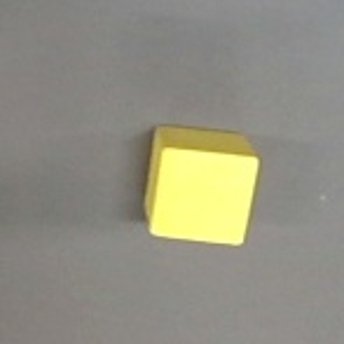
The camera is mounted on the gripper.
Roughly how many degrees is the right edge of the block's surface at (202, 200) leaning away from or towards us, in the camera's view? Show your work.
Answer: Normal (right, down, forward): (0.06, 0.26, -0.96)
Result: 6° away.
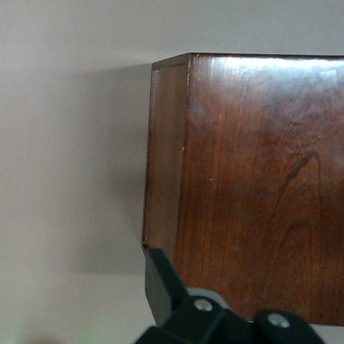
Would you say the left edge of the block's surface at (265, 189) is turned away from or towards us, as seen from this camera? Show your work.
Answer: Normal (right, down, forward): (0.24, 0.24, -0.94)
Result: Towards.
